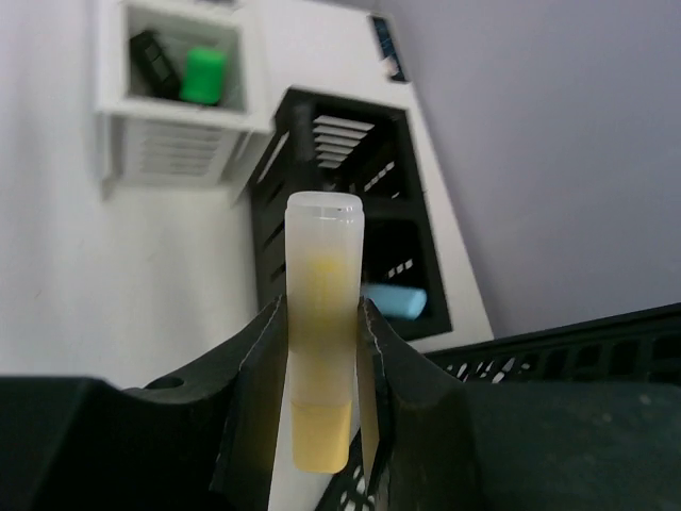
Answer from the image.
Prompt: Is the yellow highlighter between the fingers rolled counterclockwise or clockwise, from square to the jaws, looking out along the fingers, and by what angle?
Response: 0°

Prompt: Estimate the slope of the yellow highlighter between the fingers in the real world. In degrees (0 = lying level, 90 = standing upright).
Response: 33°

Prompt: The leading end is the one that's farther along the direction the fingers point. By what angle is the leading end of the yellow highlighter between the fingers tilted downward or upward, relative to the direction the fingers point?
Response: up by 57°

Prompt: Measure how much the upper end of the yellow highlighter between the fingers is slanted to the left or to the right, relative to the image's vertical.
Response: 0°

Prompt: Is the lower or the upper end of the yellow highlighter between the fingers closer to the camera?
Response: upper

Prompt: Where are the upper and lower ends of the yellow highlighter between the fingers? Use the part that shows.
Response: (321, 192) and (321, 473)

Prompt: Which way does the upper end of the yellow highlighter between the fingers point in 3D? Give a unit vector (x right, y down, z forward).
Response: (0.01, -0.96, -0.29)

